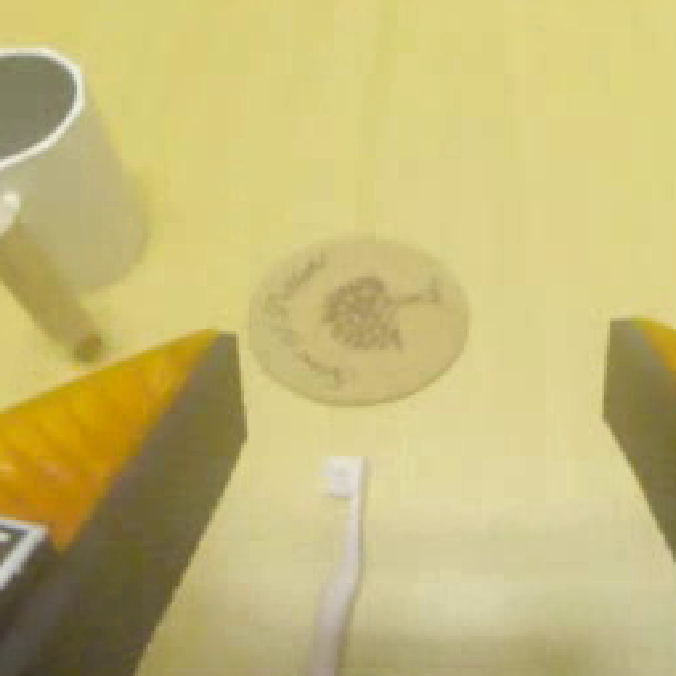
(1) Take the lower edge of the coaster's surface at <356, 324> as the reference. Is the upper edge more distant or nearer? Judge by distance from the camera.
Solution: More distant.
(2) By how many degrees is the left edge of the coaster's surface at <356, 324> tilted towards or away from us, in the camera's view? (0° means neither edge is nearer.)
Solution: Away from us by 5°.
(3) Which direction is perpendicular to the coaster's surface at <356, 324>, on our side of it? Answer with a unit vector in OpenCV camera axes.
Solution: (-0.09, -0.42, -0.90)
